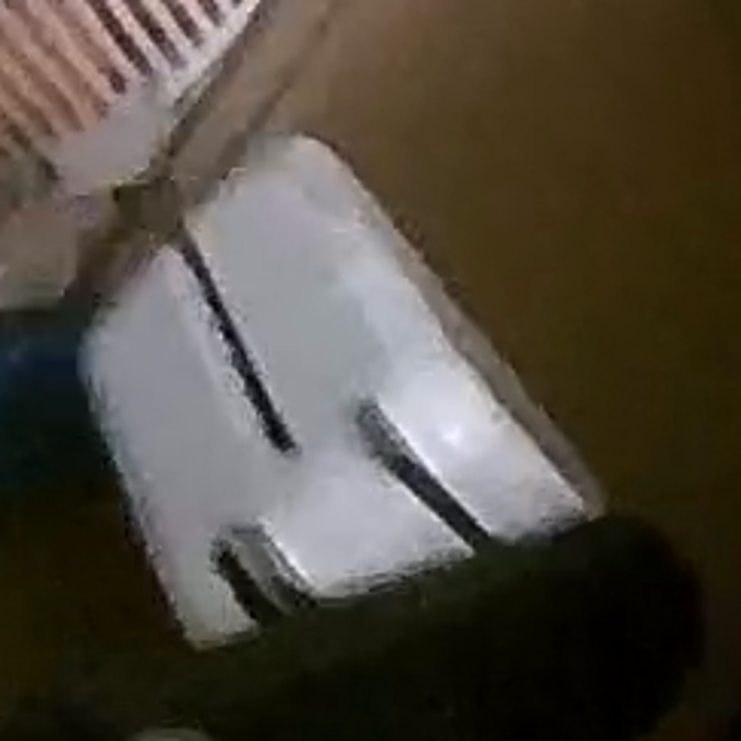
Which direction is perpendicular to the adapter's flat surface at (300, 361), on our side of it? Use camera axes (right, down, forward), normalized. x=-0.39, y=-0.55, z=-0.74
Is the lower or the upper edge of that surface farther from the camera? The upper edge
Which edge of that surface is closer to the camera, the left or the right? The right edge
